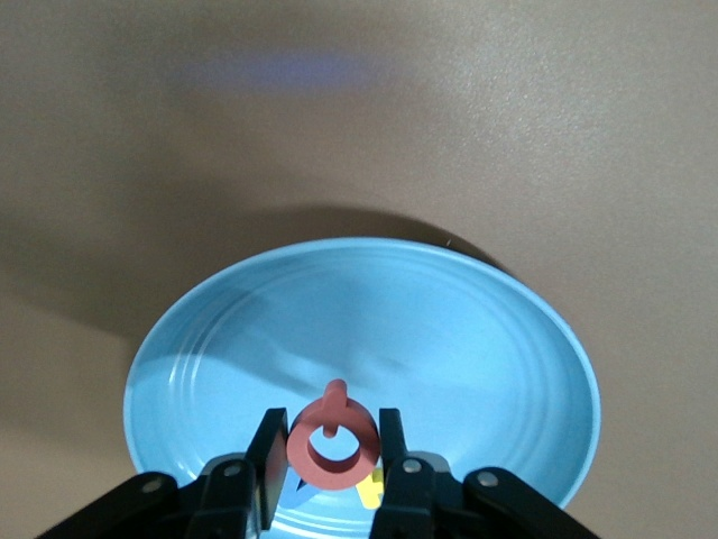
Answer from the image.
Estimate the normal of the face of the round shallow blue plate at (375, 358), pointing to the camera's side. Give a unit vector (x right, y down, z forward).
x=0.00, y=0.45, z=-0.90
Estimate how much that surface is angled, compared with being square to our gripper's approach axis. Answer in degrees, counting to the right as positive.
-1
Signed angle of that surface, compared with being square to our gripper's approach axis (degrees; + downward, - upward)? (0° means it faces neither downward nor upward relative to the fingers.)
20
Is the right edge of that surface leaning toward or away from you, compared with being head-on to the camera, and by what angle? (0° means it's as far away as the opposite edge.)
2° away from me.
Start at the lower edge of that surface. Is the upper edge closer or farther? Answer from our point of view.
Closer.
